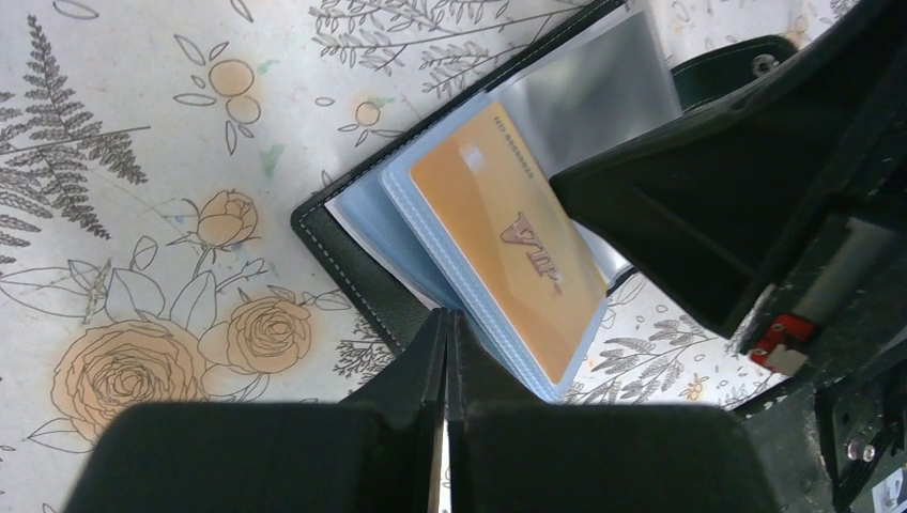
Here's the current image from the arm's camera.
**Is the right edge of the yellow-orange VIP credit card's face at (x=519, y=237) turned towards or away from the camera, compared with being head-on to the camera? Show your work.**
Normal (right, down, forward): x=0.64, y=-0.14, z=-0.75
Result: away

